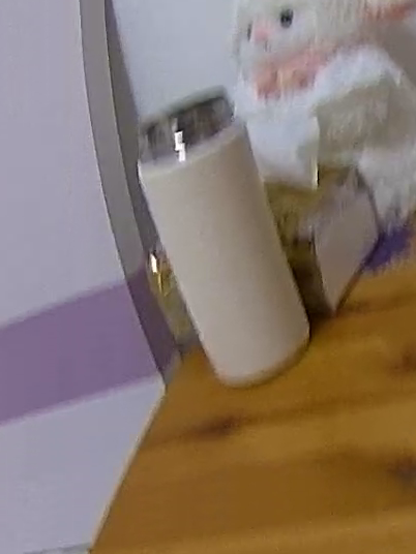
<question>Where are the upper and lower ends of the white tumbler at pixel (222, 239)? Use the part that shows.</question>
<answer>(178, 103) and (276, 372)</answer>
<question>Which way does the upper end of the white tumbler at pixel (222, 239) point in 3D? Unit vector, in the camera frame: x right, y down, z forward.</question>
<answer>(-0.40, -0.85, -0.34)</answer>
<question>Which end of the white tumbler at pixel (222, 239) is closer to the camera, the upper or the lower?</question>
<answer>Upper</answer>
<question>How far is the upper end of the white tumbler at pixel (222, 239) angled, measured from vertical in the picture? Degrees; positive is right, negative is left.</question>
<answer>-20</answer>
